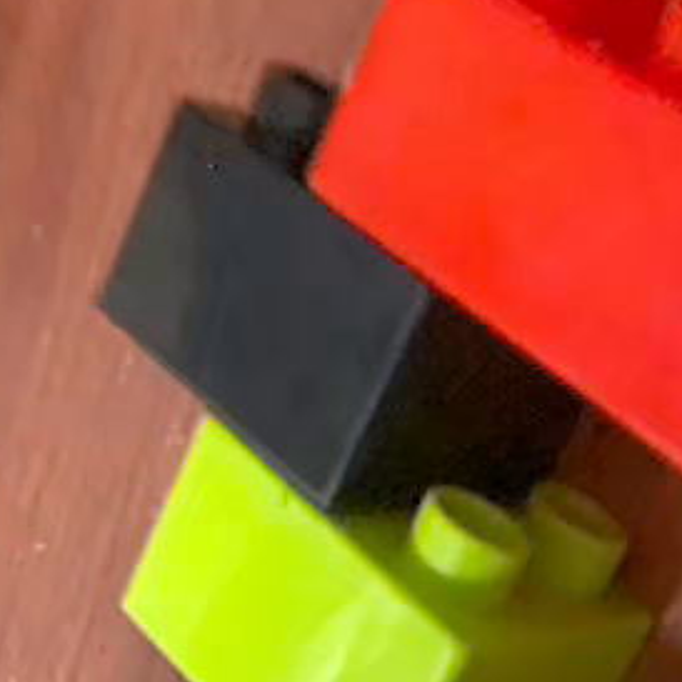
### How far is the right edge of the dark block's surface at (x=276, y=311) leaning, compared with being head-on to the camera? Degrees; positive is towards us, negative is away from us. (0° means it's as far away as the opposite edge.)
44

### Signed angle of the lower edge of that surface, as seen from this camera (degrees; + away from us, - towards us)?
-9

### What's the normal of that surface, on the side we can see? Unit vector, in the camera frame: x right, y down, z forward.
x=-0.67, y=-0.10, z=-0.74

